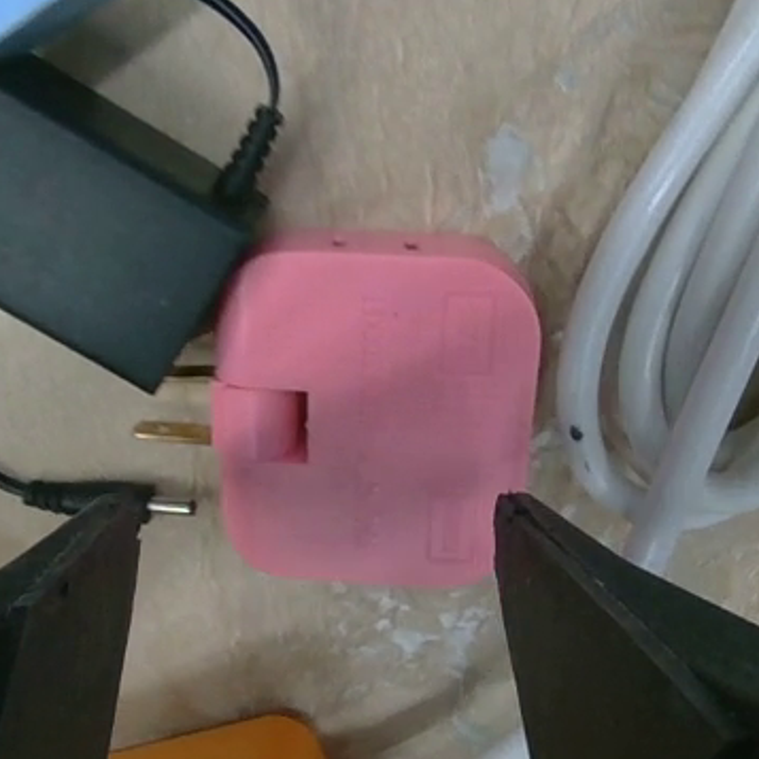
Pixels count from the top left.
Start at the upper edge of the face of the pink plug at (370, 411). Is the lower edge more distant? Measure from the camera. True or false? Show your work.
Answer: Normal (right, down, forward): [-0.02, 0.37, -0.93]
Result: True
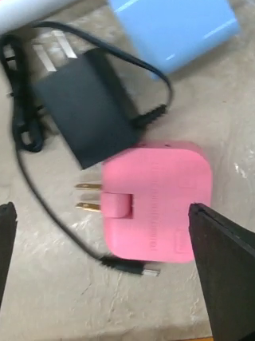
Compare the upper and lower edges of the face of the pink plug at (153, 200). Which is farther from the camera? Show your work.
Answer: Normal (right, down, forward): [-0.13, 0.31, -0.94]
Result: Lower
